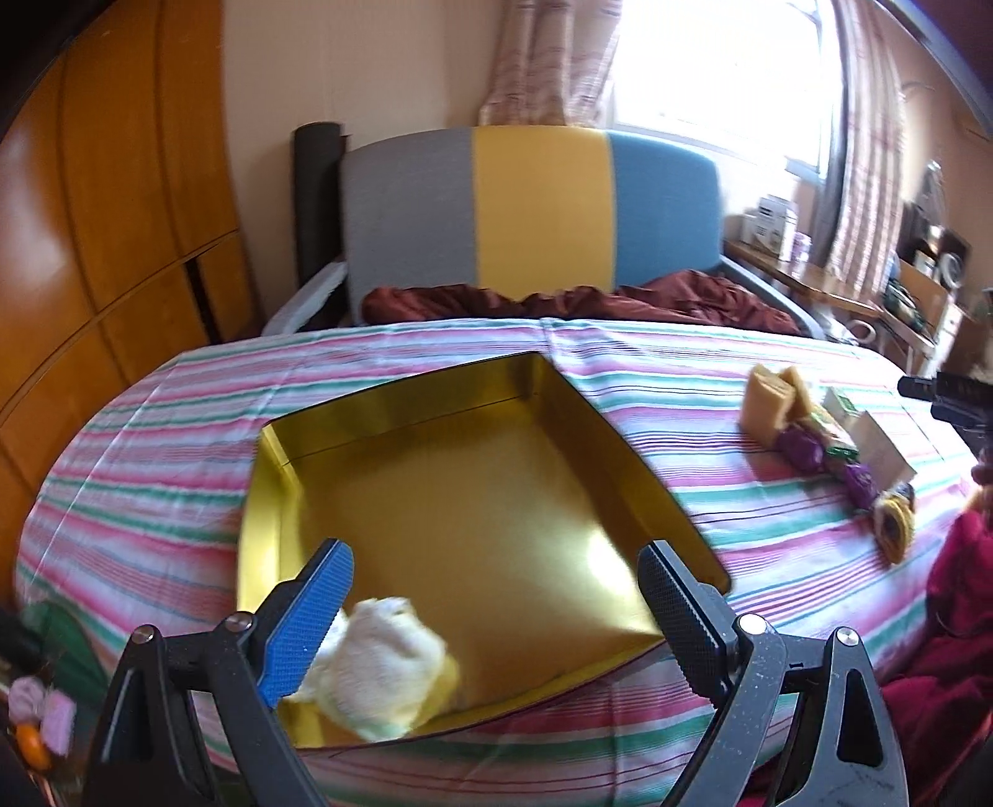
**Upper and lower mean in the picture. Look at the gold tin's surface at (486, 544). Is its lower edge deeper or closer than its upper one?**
Closer

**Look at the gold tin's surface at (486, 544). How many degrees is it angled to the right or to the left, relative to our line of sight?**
Left by 4 deg

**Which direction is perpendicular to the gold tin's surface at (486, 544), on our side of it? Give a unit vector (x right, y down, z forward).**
x=-0.04, y=-0.79, z=-0.61

